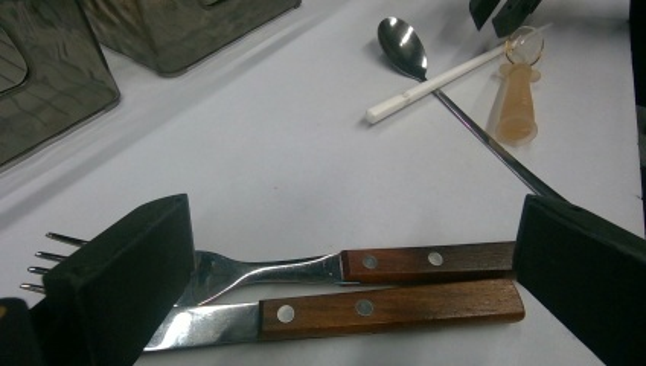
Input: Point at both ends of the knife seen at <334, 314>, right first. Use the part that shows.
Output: <519, 295> and <147, 332>
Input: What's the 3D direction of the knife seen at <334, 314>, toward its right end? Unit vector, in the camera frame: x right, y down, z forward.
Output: [0.99, -0.06, 0.09]
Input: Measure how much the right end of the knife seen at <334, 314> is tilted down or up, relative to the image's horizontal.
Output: up by 6 deg
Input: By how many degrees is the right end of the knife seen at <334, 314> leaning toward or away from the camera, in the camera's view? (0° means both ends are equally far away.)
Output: away by 7 deg
